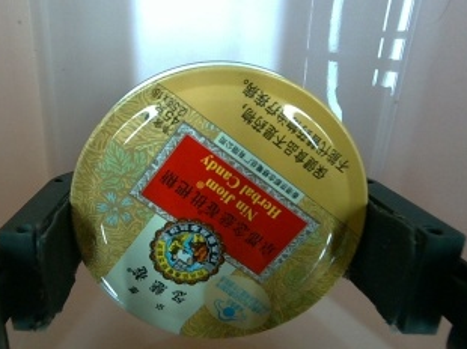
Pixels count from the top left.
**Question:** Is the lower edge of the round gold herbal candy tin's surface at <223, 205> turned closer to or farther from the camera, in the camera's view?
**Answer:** farther

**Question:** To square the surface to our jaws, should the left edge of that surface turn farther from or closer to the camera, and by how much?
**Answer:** turn it closer to the camera by 2 deg

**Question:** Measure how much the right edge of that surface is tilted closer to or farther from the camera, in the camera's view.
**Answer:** farther by 6 deg

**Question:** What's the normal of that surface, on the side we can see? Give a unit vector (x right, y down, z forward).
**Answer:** [0.13, 0.28, -0.95]

